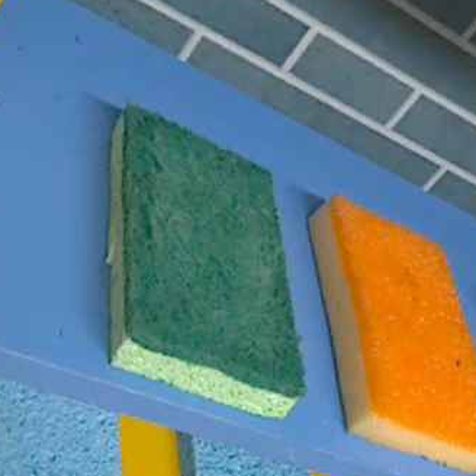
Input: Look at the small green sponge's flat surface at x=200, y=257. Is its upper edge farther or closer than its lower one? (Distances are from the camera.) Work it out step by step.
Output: Normal (right, down, forward): [0.54, -0.62, -0.56]
Result: farther
